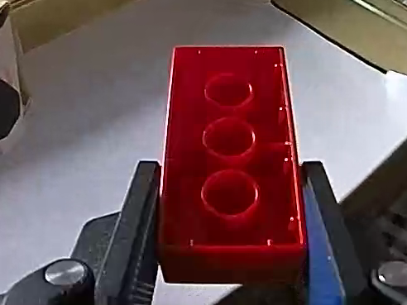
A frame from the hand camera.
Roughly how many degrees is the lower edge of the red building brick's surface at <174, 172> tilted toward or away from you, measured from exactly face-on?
34 deg toward

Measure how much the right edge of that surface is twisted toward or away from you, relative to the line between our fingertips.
1 deg toward

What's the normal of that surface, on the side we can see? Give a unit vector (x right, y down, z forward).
x=-0.05, y=-0.59, z=-0.81

